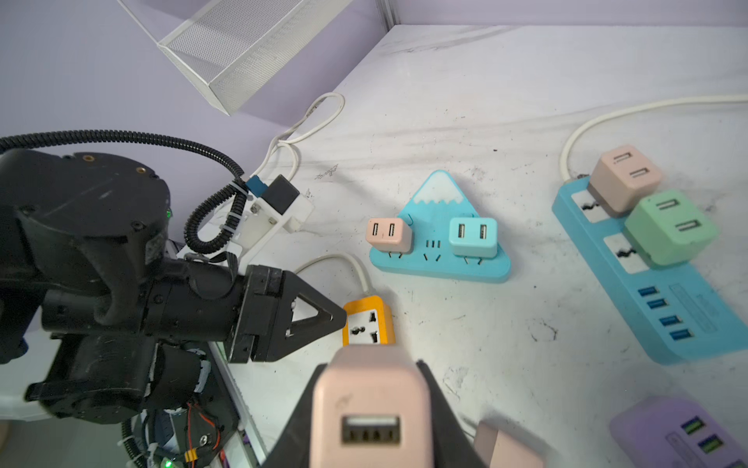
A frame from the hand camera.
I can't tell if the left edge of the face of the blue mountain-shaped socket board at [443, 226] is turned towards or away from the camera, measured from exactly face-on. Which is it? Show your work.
Normal (right, down, forward): [-0.38, -0.32, -0.87]
Result: Away.
